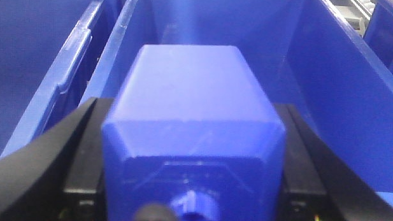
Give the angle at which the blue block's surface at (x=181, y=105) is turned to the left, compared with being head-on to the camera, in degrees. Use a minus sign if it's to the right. 2
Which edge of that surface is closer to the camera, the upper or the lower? Lower.
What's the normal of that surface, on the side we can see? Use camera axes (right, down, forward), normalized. x=0.00, y=-0.84, z=-0.54
